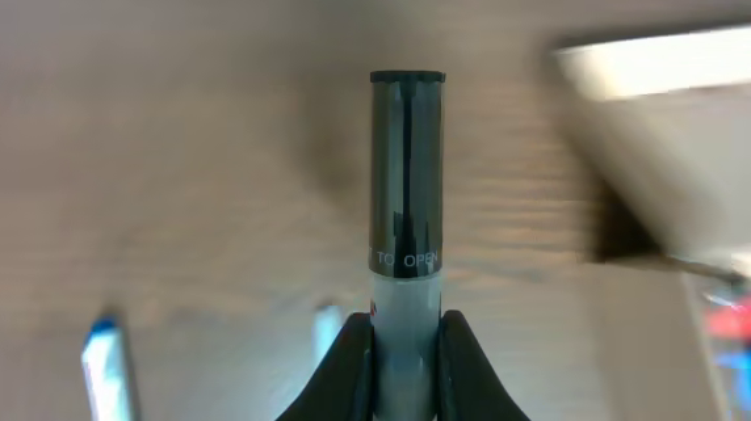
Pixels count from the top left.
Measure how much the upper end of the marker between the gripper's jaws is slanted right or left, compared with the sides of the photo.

1 deg right.

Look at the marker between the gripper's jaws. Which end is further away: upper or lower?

The lower end.

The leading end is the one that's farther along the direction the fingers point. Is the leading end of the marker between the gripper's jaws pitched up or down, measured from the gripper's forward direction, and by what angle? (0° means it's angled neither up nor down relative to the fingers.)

69 deg up.

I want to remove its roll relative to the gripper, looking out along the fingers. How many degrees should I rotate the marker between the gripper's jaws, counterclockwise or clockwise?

Turn it 1 deg counterclockwise.

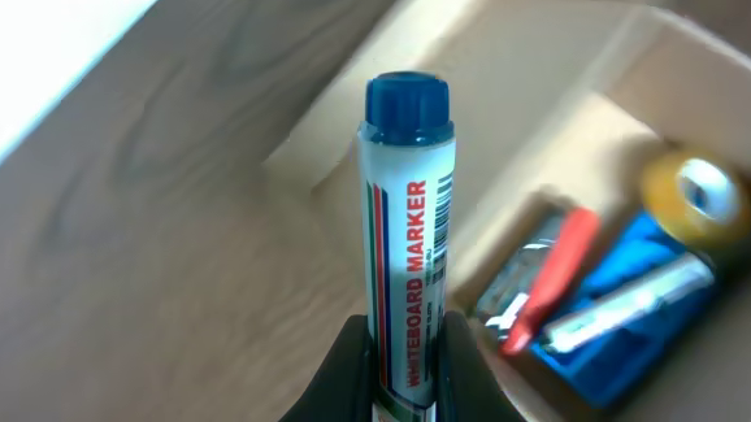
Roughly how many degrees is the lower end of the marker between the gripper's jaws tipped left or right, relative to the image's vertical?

1 deg left.

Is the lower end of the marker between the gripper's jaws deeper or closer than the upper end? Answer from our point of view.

Deeper.

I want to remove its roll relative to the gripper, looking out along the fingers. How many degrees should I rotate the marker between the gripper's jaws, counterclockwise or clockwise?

0 deg.

